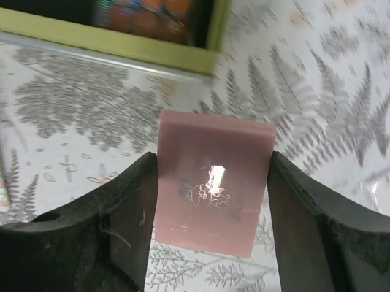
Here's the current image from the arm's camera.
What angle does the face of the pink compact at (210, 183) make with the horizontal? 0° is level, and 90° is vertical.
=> 18 degrees
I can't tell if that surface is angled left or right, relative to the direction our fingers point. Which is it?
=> left
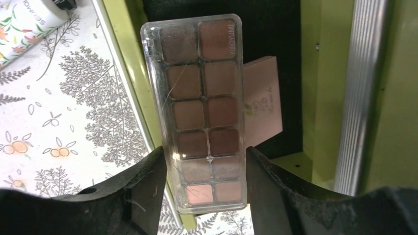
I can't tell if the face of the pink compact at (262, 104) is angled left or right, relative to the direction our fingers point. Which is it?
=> right
